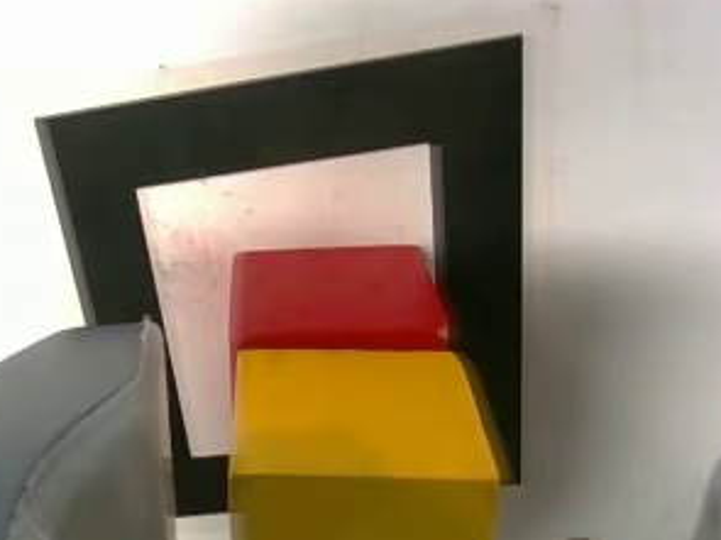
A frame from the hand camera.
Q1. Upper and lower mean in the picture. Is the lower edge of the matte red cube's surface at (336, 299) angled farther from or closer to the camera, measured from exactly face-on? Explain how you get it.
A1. Normal (right, down, forward): [0.03, -0.91, -0.41]
Result: closer to the camera

